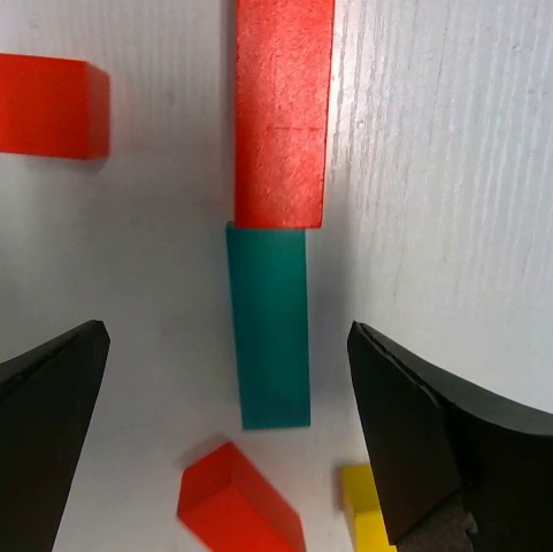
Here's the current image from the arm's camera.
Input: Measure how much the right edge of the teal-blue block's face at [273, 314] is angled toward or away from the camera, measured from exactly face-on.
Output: 5° away
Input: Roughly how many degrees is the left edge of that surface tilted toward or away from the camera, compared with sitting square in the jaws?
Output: 2° toward
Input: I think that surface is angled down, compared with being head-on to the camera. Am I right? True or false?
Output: true
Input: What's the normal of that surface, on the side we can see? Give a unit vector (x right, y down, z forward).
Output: x=0.09, y=0.25, z=-0.96
